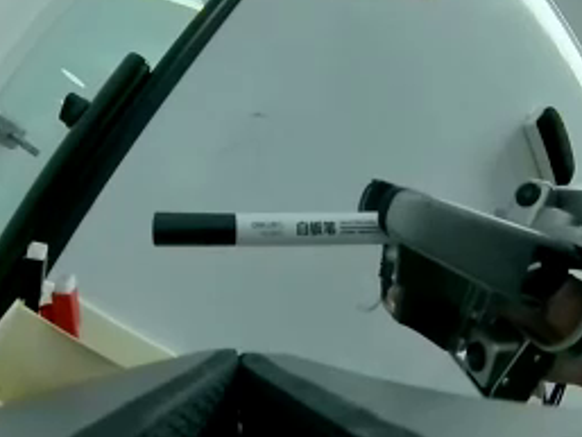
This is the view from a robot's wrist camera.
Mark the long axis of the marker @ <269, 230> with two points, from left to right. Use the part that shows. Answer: <152, 229> and <388, 229>
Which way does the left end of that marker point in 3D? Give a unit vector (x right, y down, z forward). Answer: (-0.98, 0.00, -0.18)
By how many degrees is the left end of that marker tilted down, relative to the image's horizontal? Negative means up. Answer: 0
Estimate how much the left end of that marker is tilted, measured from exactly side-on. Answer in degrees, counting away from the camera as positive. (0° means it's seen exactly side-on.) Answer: -7
